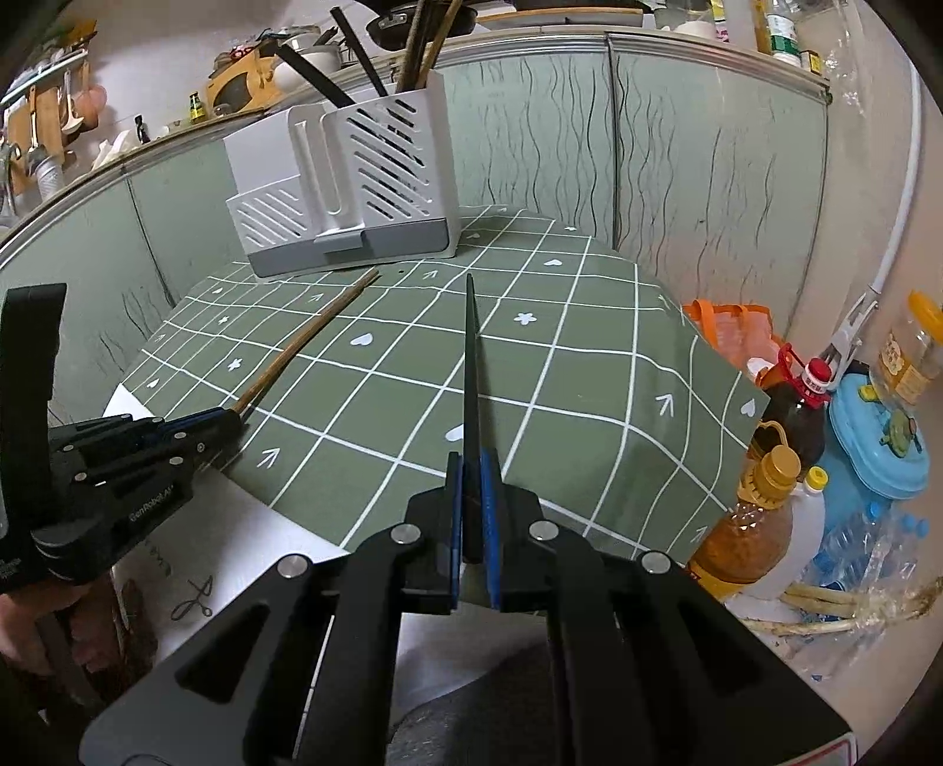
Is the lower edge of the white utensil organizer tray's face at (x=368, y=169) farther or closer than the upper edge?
farther
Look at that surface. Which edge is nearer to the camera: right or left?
right
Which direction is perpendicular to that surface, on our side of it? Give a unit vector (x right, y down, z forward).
[-0.10, 0.67, -0.73]
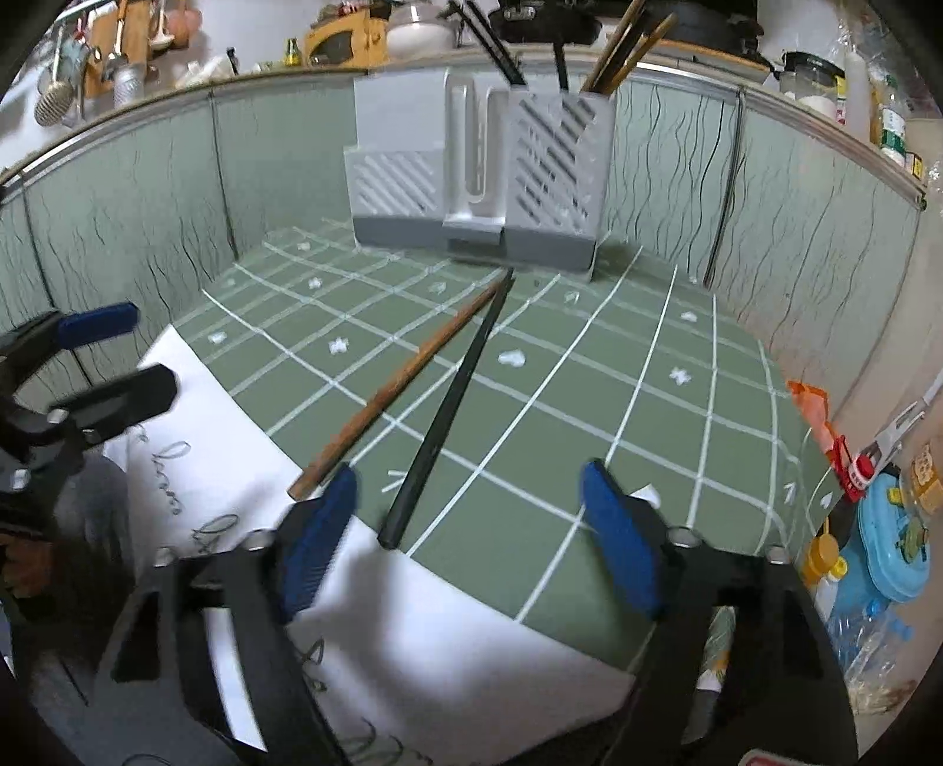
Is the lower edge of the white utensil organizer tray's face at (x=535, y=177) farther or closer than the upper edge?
farther
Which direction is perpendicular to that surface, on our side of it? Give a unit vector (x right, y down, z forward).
[-0.29, 0.63, -0.72]
